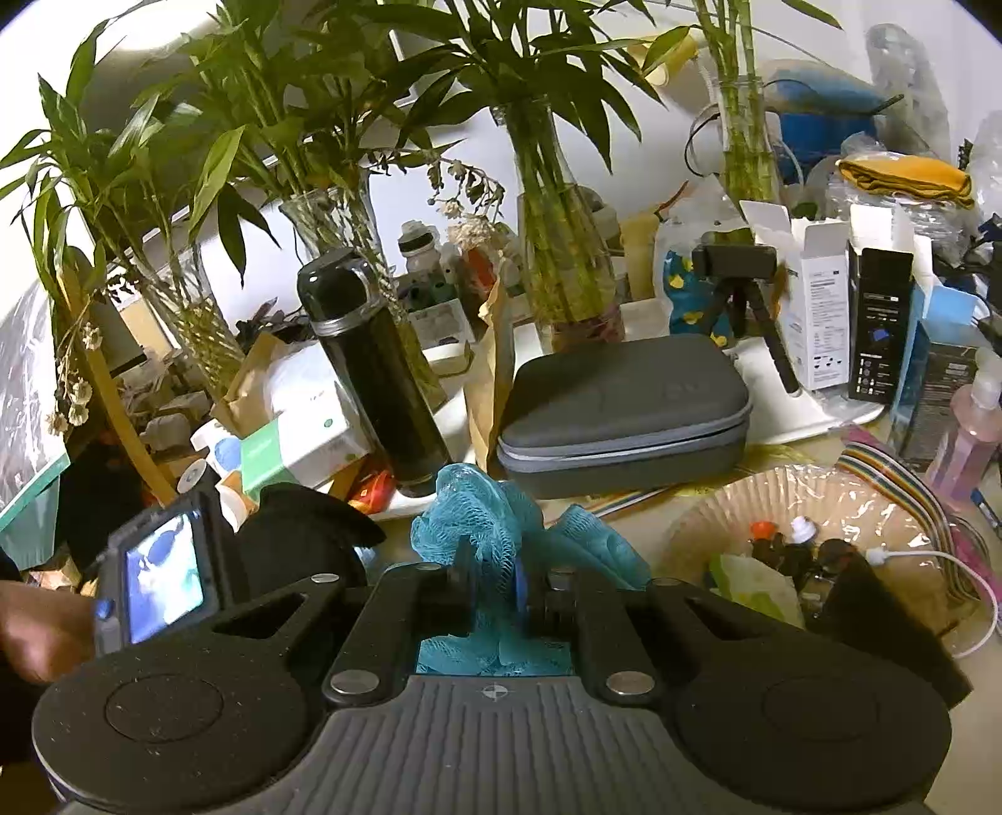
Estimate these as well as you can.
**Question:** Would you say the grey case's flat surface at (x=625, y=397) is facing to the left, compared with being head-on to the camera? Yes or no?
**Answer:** yes

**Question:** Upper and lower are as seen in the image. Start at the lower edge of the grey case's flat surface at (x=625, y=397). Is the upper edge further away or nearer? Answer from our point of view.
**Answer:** further away

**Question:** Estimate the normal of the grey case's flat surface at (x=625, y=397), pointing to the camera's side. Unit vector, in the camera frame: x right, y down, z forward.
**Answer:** [-0.28, -0.79, -0.55]

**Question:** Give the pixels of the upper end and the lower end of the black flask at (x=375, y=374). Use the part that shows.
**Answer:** (x=320, y=256) and (x=436, y=491)

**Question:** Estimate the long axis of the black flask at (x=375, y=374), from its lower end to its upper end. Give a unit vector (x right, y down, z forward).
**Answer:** [-0.25, -0.76, -0.60]

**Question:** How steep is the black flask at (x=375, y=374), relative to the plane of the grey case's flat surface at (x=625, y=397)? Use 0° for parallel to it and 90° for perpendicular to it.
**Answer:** 86 degrees

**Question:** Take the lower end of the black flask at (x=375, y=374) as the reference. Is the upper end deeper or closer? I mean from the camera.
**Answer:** closer

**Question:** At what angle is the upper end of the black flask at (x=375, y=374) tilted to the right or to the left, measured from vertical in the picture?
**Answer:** 26 degrees left

